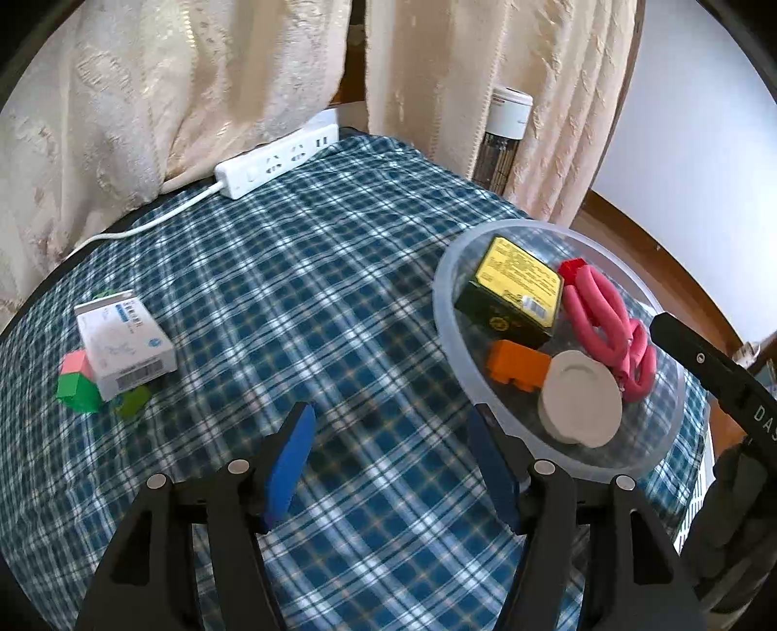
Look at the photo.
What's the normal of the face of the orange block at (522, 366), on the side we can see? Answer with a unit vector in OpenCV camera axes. x=-0.09, y=-0.17, z=-0.98
